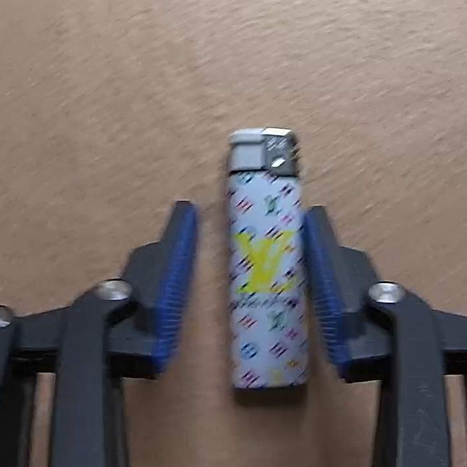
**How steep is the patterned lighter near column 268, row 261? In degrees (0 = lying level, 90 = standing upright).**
4 deg.

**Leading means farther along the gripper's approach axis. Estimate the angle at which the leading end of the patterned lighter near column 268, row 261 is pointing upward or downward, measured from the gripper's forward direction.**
Upward by 54 deg.

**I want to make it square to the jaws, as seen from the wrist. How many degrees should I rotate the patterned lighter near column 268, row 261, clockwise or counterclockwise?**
Turn it clockwise by 4 deg.

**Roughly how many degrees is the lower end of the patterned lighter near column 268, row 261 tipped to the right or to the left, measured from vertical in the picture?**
To the right by 3 deg.

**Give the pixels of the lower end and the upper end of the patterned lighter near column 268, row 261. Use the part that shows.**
column 275, row 393 and column 260, row 128

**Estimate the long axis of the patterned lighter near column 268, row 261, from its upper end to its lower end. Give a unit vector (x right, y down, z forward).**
[0.04, 1.00, -0.05]

